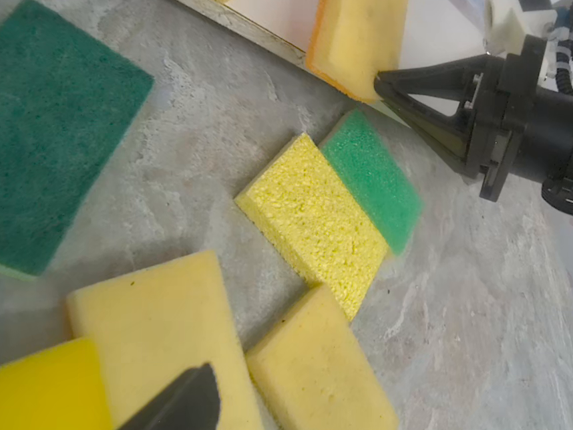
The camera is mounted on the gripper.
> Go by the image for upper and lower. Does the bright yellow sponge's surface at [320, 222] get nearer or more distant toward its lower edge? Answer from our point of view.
nearer
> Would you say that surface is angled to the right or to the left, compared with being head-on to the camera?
right
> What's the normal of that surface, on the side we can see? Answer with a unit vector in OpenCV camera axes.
(0.60, -0.23, -0.77)
